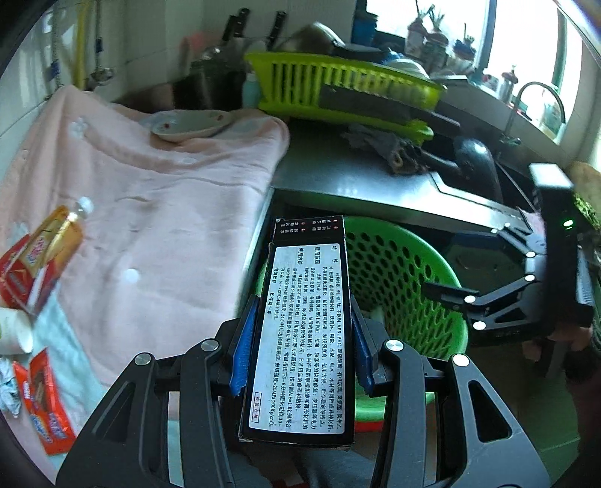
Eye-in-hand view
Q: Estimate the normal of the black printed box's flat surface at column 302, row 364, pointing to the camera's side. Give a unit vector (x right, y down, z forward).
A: [-0.12, -0.74, -0.67]
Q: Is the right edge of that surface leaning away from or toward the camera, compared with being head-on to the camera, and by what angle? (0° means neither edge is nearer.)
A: toward the camera by 7 deg
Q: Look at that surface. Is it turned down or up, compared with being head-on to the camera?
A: up
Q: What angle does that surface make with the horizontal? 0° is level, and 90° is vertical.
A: 11 deg
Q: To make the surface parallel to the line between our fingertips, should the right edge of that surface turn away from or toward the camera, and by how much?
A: turn it away from the camera by 7 deg
